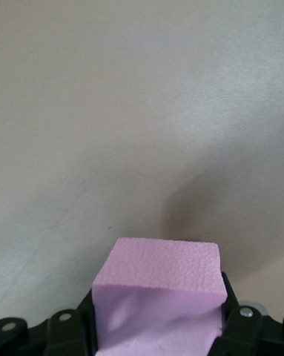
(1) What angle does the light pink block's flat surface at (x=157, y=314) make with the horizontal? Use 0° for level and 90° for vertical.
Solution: 2 degrees
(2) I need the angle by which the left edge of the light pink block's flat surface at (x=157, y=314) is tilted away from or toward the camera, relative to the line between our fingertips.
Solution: 0 degrees
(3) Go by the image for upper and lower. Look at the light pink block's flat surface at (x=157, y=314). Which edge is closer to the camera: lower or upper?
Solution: upper
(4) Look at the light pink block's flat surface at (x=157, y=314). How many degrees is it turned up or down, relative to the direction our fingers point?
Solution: down by 2 degrees
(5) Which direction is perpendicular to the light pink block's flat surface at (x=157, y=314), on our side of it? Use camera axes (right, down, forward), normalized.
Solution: [-0.13, 0.14, -0.98]
